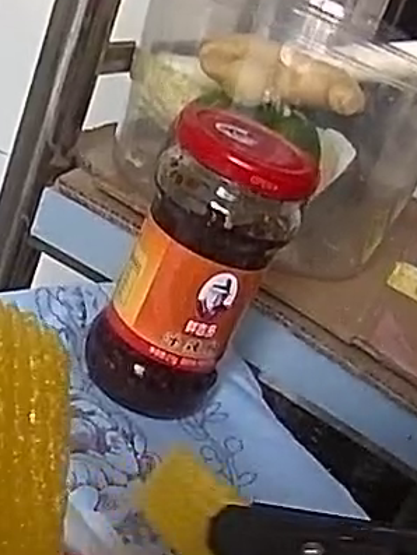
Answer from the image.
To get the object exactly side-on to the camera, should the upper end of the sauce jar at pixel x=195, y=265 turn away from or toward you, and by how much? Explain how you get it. Ends: upper x=257, y=120; lower x=128, y=408
Axis, lower to upper (right, down, forward): x=0.39, y=-0.82, z=-0.42
Result: Turn it away from me by 26 degrees
